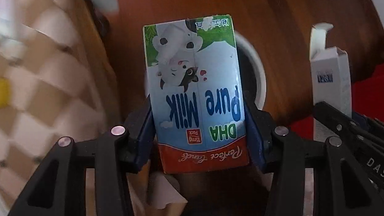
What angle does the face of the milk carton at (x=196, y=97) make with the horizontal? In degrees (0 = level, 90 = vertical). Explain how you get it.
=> Normal (right, down, forward): x=-0.09, y=0.21, z=-0.97
Up: x=0.18, y=0.04, z=-0.98
Result: 18°
